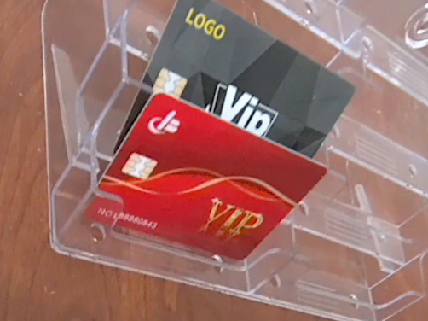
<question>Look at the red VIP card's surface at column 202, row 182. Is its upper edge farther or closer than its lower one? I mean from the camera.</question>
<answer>Closer</answer>
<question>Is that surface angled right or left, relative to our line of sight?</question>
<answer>Right</answer>
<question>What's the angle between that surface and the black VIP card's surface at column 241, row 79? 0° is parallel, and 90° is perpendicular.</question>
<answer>19°</answer>
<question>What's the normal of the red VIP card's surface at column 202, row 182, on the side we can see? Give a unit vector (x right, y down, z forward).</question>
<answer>(0.30, 0.66, -0.69)</answer>
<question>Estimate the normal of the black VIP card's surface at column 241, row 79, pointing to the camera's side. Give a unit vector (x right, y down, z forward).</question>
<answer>(0.43, 0.39, -0.81)</answer>
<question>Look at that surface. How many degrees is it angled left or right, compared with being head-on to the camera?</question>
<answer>Right by 29°</answer>
